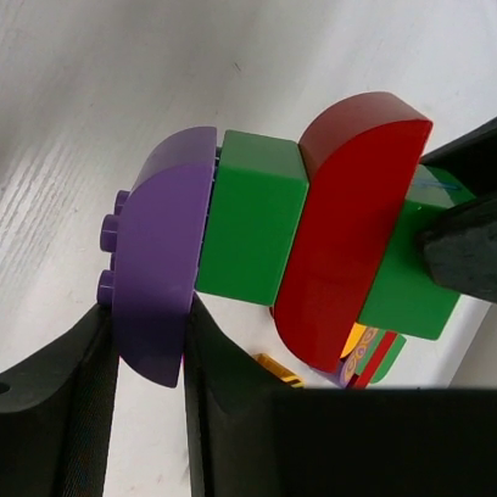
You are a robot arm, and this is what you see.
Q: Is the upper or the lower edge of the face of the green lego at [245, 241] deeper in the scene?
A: The lower edge.
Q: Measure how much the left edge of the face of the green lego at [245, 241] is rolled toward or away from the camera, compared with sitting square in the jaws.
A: 13 degrees away from the camera.
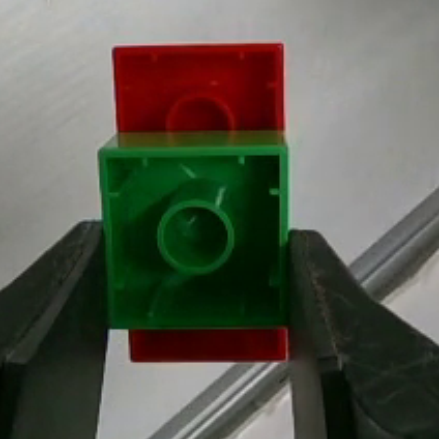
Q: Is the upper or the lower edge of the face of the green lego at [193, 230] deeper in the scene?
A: The lower edge.
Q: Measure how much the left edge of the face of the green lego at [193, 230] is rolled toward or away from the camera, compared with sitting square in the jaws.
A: 3 degrees toward the camera.
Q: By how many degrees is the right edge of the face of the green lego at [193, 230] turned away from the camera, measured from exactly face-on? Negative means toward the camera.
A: 0
